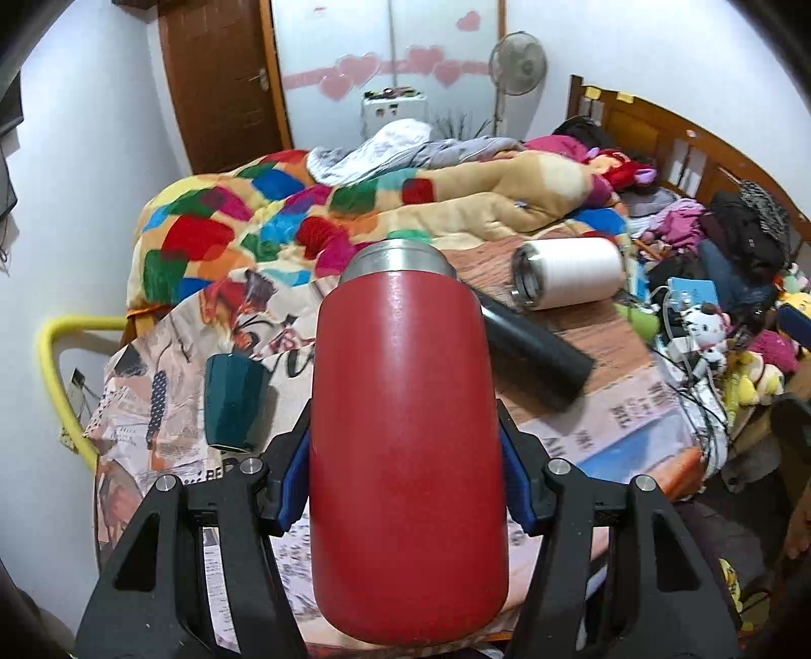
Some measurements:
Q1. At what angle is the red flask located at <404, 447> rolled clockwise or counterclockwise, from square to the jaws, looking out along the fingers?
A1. CCW by 2°

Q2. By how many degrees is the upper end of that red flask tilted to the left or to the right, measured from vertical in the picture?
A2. left by 2°

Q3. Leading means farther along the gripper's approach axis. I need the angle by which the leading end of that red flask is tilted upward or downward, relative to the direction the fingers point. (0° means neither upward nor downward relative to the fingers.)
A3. up by 49°

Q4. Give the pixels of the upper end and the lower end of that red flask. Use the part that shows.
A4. <399, 240> and <411, 646>

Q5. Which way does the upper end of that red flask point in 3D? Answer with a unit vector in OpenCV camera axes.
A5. x=-0.03, y=-0.91, z=0.42

